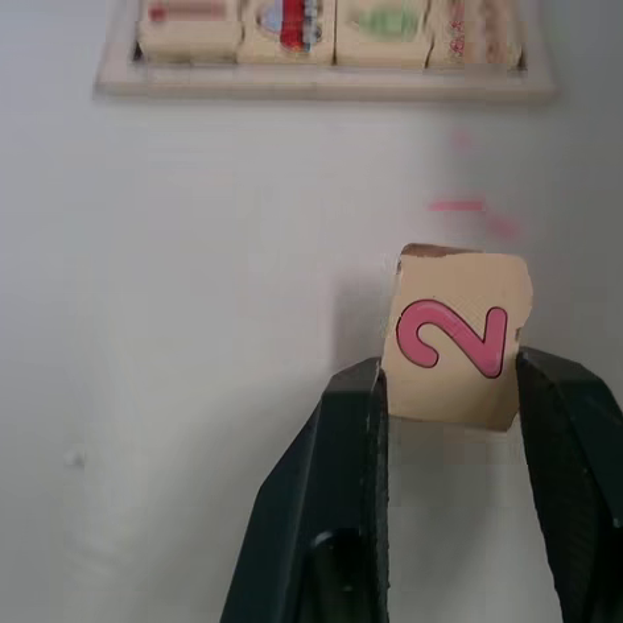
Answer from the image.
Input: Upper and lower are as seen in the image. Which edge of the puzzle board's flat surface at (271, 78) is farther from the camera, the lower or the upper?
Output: upper
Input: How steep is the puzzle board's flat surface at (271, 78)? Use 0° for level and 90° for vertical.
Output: 7°
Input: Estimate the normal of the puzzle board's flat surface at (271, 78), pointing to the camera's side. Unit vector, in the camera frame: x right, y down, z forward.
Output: x=-0.09, y=-0.35, z=-0.93
